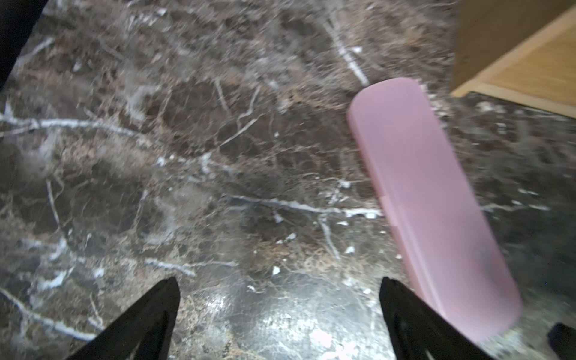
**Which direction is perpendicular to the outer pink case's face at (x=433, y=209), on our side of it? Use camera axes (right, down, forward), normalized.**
x=0.00, y=-0.18, z=-0.98

